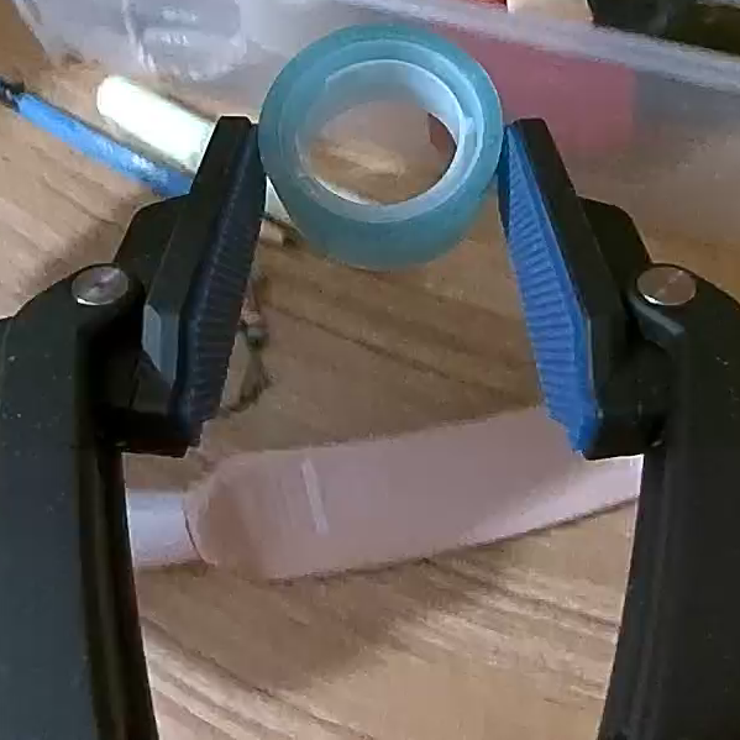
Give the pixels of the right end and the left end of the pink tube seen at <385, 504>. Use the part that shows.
<632, 443> and <131, 526>

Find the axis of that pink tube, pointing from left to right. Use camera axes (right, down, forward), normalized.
x=0.98, y=-0.18, z=-0.06

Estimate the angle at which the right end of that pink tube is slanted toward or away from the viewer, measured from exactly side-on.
Toward the viewer by 5 degrees.

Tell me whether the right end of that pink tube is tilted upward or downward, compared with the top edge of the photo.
Upward.

